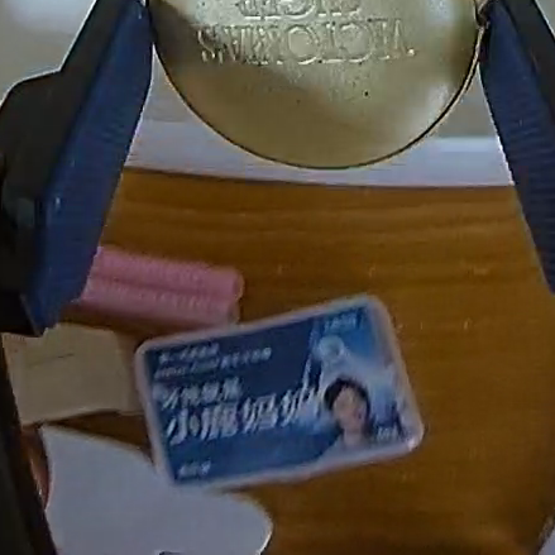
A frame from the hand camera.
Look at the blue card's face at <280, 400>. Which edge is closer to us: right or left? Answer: right
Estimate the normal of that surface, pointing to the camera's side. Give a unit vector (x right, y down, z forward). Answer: x=-0.20, y=-0.13, z=-0.97
